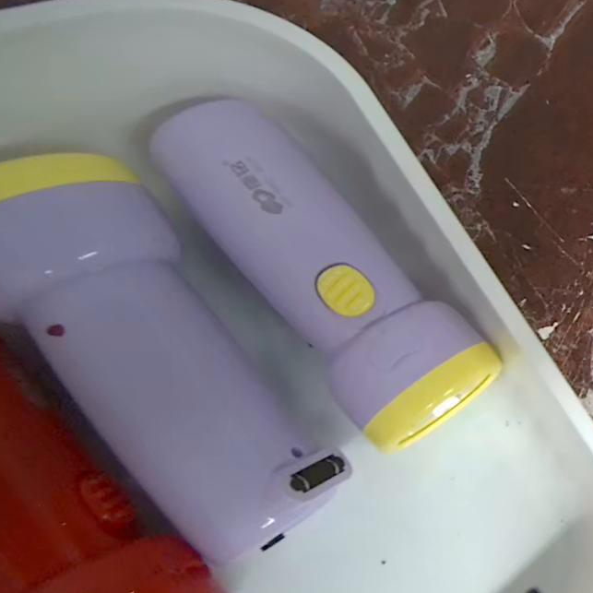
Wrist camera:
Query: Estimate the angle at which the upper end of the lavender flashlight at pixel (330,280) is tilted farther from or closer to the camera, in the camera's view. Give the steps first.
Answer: Ends: upper (178,111); lower (453,416)
Axis, lower to upper (right, down, forward): x=-0.55, y=-0.75, z=0.36
Result: Farther by 22 degrees
